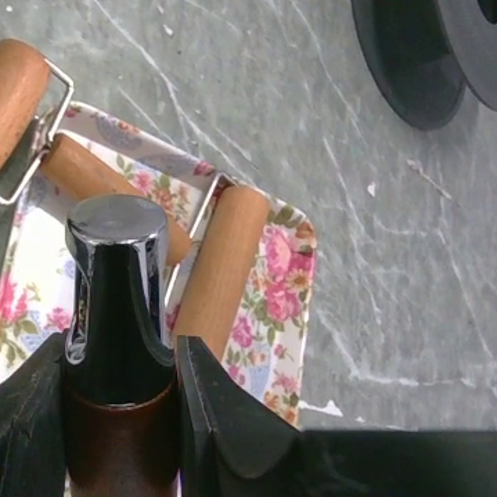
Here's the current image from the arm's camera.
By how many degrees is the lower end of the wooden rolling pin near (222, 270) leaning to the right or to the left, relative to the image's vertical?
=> 18 degrees left
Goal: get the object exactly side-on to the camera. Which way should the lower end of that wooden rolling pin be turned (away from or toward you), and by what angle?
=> Turn it 25 degrees away from me
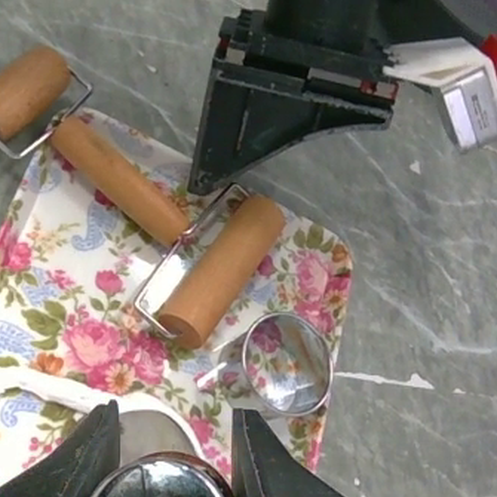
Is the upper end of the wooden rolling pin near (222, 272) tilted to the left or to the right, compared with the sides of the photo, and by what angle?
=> 35 degrees right
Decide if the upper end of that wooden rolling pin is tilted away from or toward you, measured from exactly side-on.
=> Away
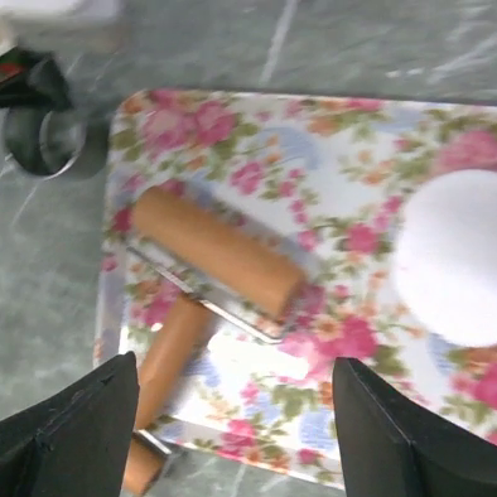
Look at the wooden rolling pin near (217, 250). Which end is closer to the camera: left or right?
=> Right
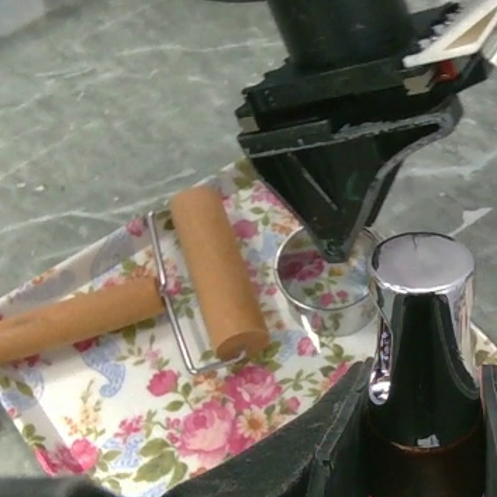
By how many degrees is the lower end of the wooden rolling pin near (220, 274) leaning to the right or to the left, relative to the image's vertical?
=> 19 degrees right
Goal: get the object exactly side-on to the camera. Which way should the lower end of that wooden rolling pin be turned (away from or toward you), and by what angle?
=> Turn it 37 degrees away from me
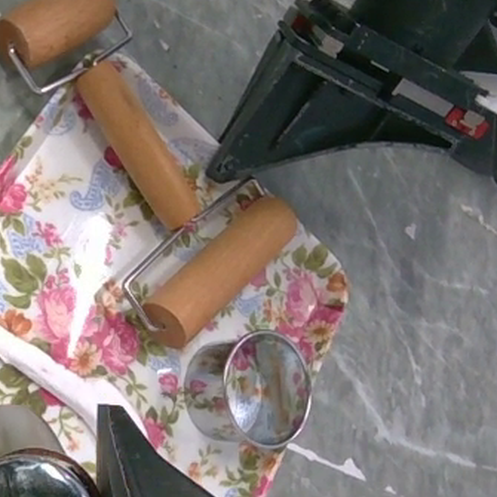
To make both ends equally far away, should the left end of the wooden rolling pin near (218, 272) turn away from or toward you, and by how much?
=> Turn it 39 degrees away from me
